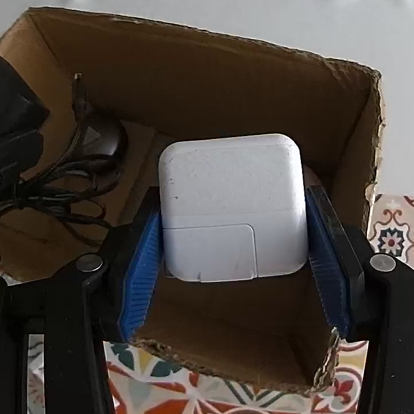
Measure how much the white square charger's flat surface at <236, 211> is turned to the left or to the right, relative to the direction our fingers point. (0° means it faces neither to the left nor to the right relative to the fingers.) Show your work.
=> Normal (right, down, forward): [-0.11, 0.00, -0.99]
Fingers: [0.07, -0.52, 0.85]
Result: left by 3°
